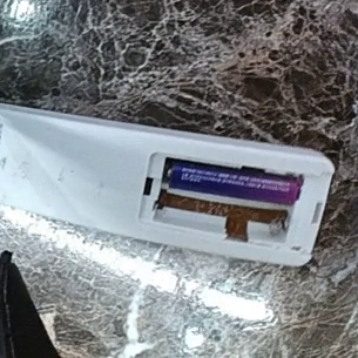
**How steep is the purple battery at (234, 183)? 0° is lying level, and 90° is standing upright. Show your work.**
Ends: right (300, 192); left (169, 173)
Axis, left to right (right, down, forward): [0.98, 0.18, 0.02]
Up: [-0.03, 0.21, -0.98]
Result: 1°

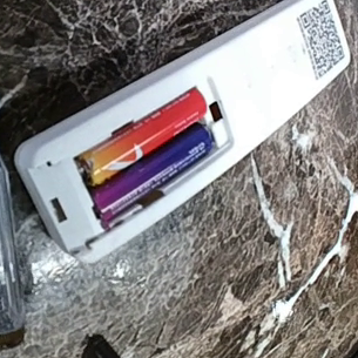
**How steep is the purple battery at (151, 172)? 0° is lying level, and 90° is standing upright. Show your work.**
Ends: left (93, 210); right (209, 132)
Axis, right to left (right, down, forward): [-0.74, 0.50, -0.45]
Up: [0.60, 0.13, -0.79]
Result: 1°

